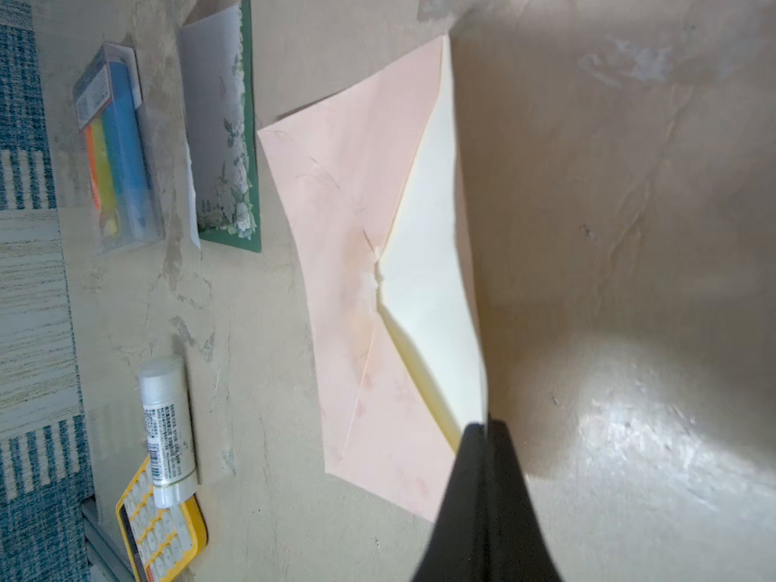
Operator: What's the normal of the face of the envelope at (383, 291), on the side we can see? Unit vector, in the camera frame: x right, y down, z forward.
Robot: (-0.72, 0.21, -0.66)
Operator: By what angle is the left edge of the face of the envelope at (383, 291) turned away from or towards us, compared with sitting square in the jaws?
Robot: Away by 34°.
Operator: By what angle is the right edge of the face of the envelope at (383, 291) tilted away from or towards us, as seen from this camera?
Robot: Towards by 48°.
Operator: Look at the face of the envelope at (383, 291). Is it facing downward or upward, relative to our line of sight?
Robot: Down.
